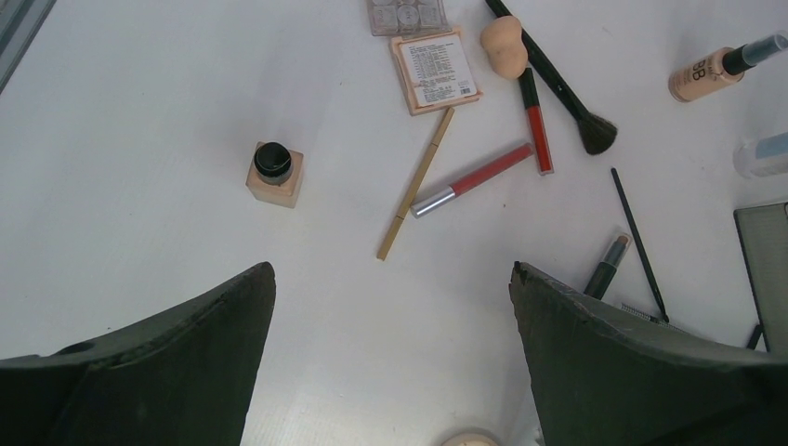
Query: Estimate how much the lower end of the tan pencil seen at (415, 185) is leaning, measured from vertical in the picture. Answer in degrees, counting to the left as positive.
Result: 26
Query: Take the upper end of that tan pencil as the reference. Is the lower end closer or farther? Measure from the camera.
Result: closer
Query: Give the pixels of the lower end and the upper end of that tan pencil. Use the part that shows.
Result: (379, 259) and (452, 107)
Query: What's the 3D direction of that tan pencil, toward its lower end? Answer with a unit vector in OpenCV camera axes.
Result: x=-0.42, y=0.89, z=-0.18
